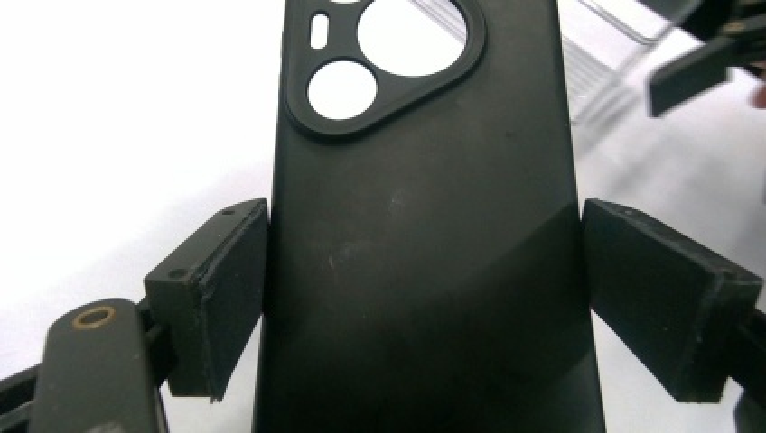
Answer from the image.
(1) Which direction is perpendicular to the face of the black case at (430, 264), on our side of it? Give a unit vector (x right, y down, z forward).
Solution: (-0.01, -0.27, -0.96)
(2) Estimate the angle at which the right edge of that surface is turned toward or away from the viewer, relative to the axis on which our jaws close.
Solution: 1 deg toward the viewer
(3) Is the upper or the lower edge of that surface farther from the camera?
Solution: the upper edge
